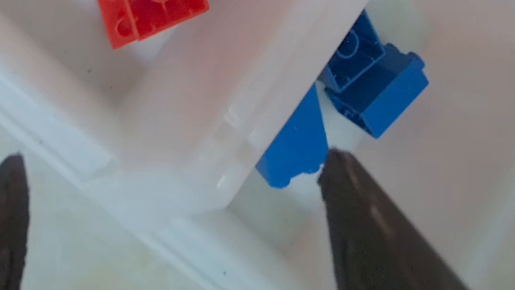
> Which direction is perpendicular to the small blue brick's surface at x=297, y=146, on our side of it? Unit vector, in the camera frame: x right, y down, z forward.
x=0.41, y=0.42, z=-0.81
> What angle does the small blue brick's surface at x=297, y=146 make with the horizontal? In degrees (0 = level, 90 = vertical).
3°
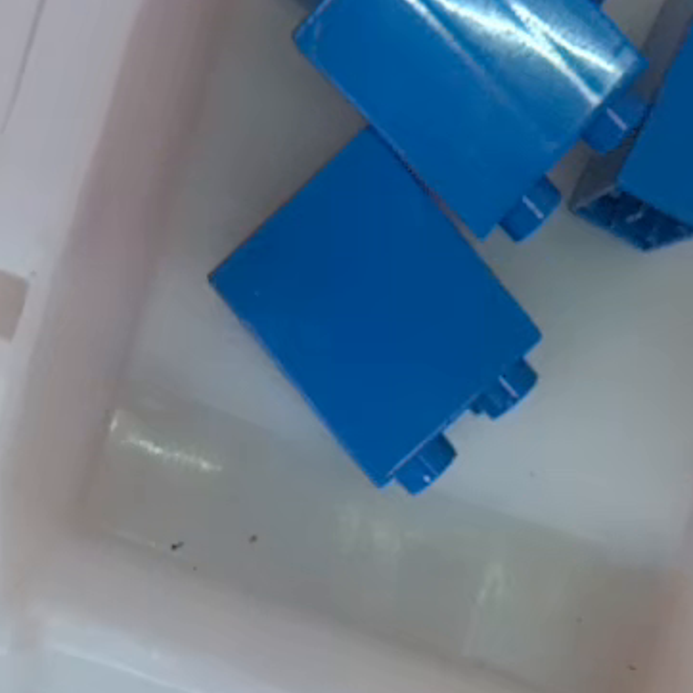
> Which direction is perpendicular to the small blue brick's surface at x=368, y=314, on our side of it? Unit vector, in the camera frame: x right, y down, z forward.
x=0.04, y=-0.01, z=-1.00
